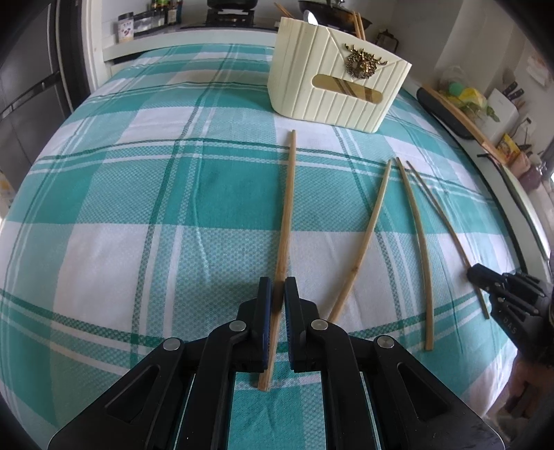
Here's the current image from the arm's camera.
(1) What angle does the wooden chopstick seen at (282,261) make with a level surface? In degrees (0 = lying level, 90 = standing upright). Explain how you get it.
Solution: Ends: lower (267,391); upper (294,129)
Axis, upper to lower (right, down, forward): (-0.10, 0.83, -0.55)
Up: (0.19, -0.53, -0.83)
Result: 0°
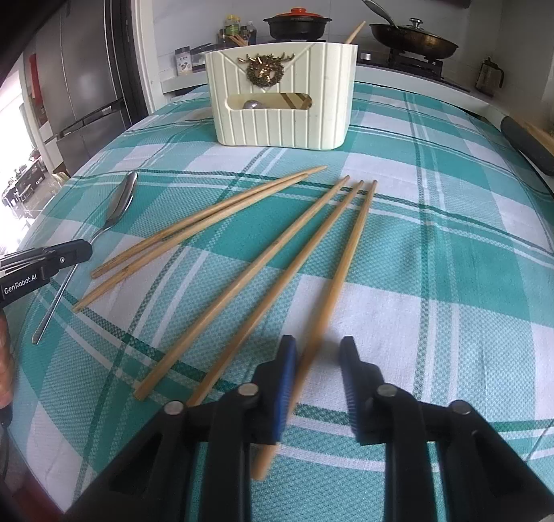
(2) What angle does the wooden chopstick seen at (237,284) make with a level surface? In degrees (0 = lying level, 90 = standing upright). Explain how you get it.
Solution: Ends: upper (350,177); lower (137,399)
Axis, lower to upper (right, down, forward): (0.64, -0.65, 0.41)
Up: (-0.10, -0.61, -0.78)
Result: 1°
